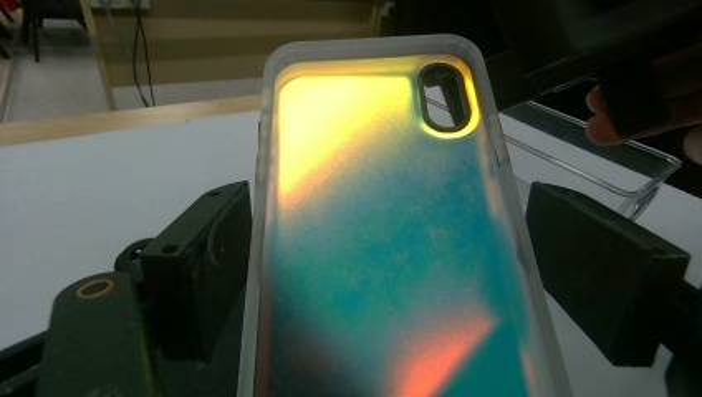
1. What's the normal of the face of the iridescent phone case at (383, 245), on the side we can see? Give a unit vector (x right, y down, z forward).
x=-0.04, y=-0.43, z=-0.90
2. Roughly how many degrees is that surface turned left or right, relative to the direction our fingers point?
3° left
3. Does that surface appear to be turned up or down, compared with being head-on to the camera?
up
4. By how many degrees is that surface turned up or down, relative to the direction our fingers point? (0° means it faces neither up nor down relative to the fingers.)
43° up
